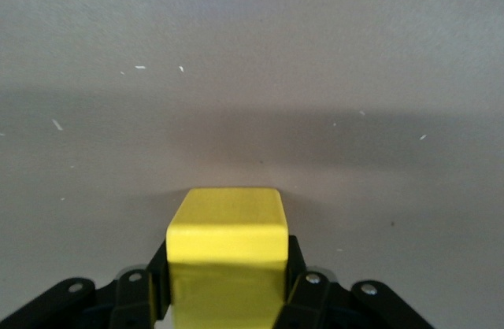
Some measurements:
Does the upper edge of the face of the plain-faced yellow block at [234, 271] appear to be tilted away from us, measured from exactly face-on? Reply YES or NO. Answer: NO
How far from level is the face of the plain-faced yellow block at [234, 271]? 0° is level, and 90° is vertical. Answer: 10°
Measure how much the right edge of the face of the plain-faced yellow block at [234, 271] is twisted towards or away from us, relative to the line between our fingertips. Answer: 0°
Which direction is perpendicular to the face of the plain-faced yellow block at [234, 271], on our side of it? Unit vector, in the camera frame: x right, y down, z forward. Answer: [0.00, 0.15, -0.99]
